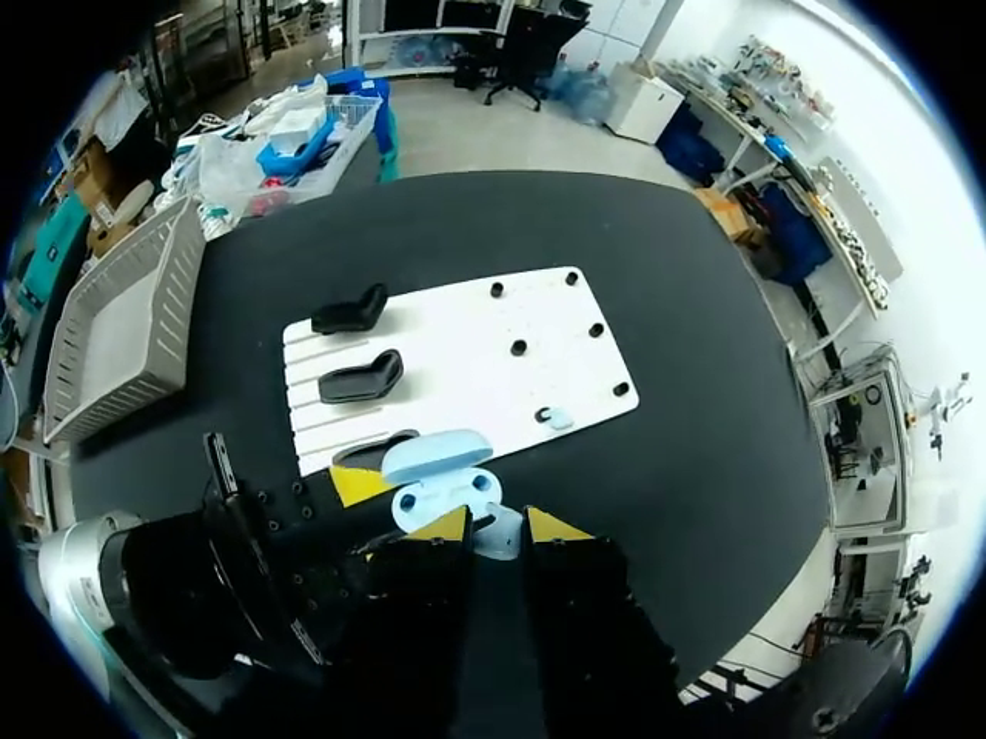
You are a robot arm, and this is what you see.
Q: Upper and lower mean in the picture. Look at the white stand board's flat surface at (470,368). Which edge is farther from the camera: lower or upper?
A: The upper edge
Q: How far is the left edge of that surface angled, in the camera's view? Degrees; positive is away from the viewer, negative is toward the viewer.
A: -6
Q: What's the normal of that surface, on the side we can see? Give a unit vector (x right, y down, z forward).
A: x=0.16, y=-0.34, z=-0.93
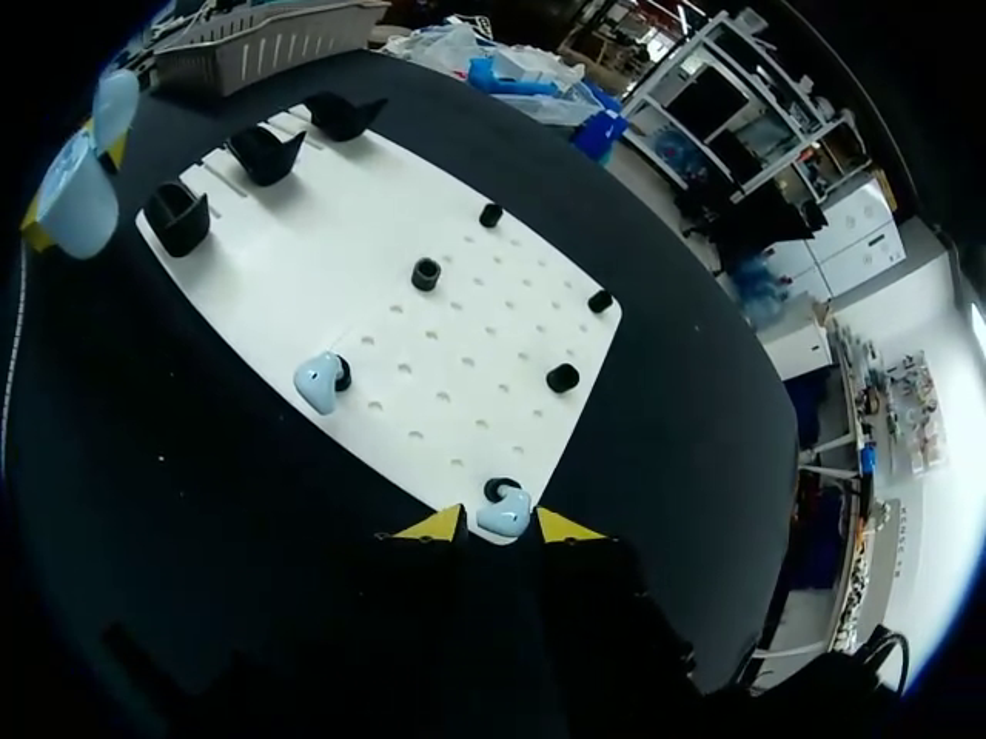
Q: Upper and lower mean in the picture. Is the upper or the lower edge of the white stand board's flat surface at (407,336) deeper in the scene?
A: The upper edge
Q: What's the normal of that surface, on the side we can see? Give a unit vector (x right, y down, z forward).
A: x=0.36, y=-0.31, z=-0.88
